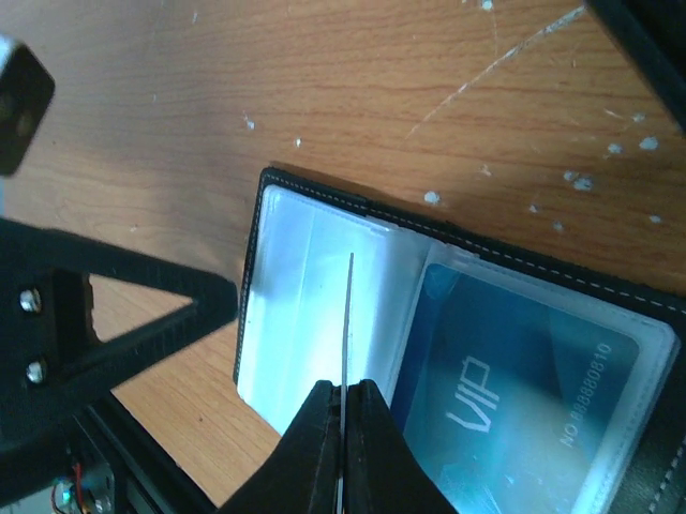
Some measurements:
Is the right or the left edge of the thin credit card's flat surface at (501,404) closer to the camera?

Right.

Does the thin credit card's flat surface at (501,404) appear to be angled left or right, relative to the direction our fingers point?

Left.

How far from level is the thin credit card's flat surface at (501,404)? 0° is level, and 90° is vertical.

4°.

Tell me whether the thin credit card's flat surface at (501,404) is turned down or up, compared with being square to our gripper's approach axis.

Up.

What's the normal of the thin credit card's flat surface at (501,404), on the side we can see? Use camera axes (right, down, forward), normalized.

x=-0.61, y=0.05, z=-0.79

